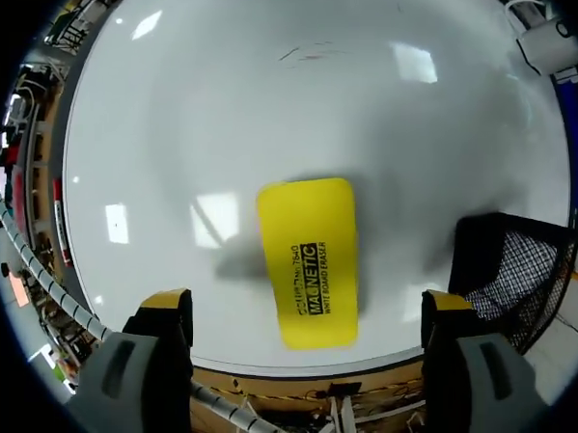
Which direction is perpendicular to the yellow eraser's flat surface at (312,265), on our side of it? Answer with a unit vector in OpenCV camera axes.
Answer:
x=-0.11, y=0.14, z=-0.98
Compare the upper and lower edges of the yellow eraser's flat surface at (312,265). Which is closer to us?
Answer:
Upper
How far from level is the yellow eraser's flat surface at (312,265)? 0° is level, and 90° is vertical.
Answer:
2°
